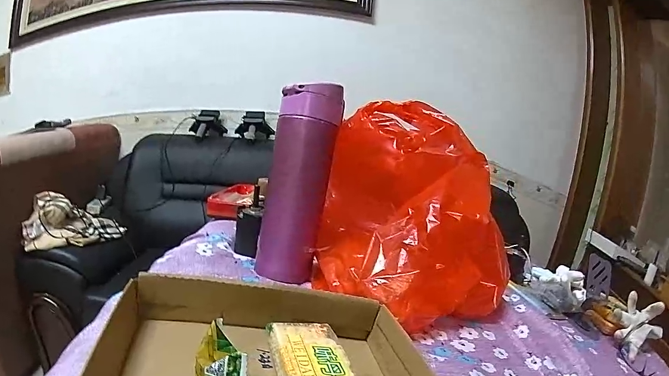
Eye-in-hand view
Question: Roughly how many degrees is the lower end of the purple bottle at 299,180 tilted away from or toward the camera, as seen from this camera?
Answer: 1° toward

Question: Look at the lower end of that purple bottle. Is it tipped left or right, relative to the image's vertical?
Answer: Left

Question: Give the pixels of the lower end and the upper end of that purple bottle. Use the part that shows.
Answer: 280,281 and 318,80

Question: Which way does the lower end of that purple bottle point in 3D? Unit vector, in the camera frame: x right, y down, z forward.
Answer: (-0.21, 0.98, -0.02)

